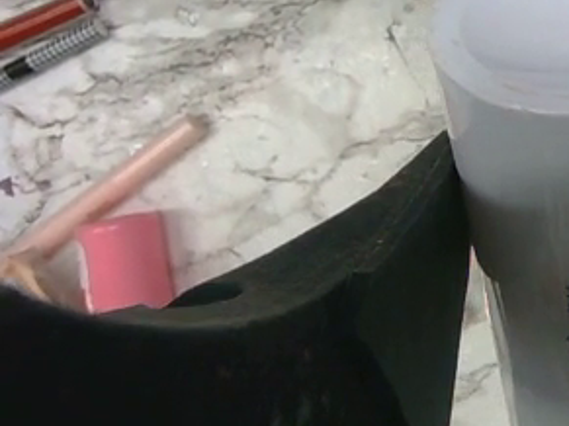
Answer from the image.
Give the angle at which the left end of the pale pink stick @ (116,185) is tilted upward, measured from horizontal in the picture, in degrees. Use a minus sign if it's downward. -36
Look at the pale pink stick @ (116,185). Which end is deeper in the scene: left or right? Left.
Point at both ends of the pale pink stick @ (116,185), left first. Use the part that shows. (14,260) and (205,120)
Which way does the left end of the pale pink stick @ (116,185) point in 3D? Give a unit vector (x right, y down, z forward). [-0.74, 0.58, 0.34]
